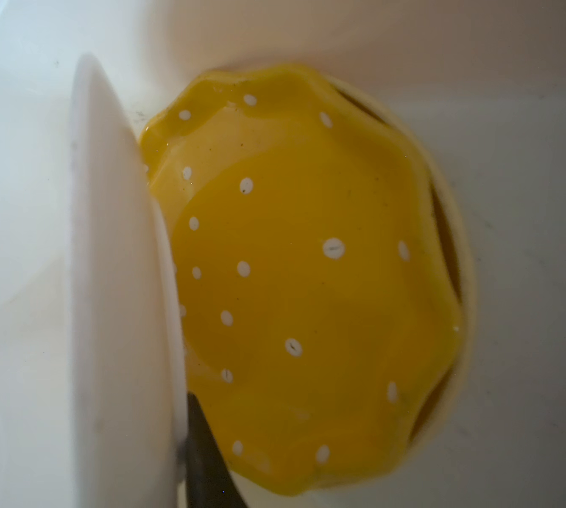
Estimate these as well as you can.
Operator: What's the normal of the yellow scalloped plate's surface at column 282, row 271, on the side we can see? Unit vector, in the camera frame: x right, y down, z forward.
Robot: (-0.47, 0.08, -0.88)
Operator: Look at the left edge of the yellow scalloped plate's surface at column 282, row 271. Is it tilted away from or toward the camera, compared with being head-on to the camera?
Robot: away from the camera
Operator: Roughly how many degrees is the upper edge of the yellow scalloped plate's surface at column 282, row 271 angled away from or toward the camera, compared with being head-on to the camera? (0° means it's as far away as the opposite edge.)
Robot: toward the camera by 8°
